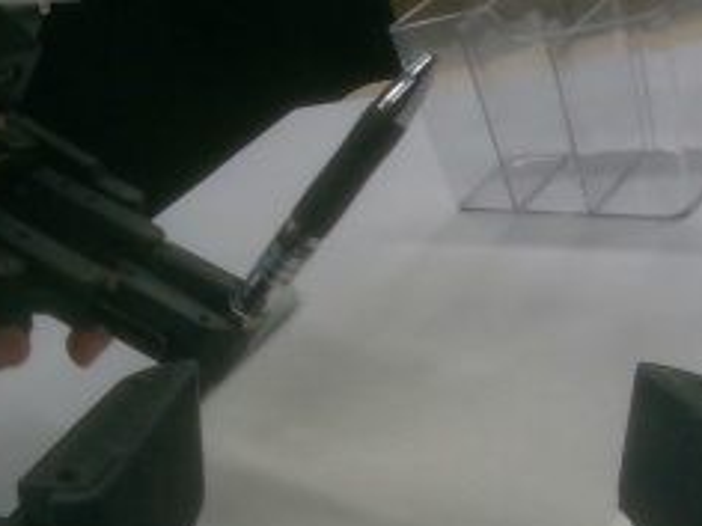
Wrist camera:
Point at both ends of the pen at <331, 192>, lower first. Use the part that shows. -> <238, 317> and <433, 58>
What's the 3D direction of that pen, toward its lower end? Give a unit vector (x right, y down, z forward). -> [-0.59, 0.70, 0.41]
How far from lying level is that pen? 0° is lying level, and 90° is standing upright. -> 31 degrees.
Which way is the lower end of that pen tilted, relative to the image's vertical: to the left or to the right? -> To the left.
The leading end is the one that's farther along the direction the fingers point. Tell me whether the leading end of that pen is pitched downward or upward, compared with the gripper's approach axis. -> Downward.
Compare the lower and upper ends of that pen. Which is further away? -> The lower end.
